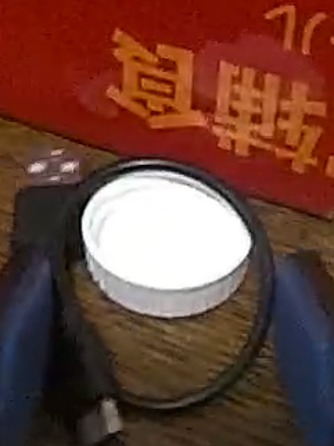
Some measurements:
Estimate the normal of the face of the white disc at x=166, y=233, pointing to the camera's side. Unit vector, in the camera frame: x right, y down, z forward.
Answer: x=0.04, y=-0.59, z=-0.81
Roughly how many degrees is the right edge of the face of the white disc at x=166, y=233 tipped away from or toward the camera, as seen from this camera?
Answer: Away from the camera by 3°
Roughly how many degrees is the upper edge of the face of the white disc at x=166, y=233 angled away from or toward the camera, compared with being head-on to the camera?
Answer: Away from the camera by 35°
